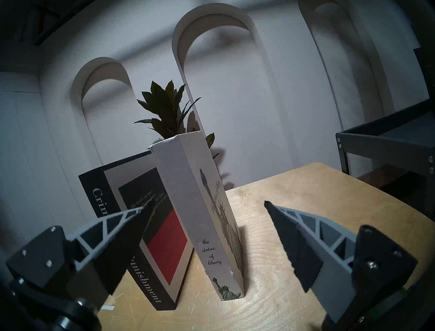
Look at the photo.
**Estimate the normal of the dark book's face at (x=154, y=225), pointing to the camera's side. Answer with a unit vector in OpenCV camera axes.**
[0.94, -0.30, -0.17]

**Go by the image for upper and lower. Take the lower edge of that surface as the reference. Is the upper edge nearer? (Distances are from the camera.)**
No

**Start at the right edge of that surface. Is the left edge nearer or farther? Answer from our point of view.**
Nearer

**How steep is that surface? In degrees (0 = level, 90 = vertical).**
90 deg

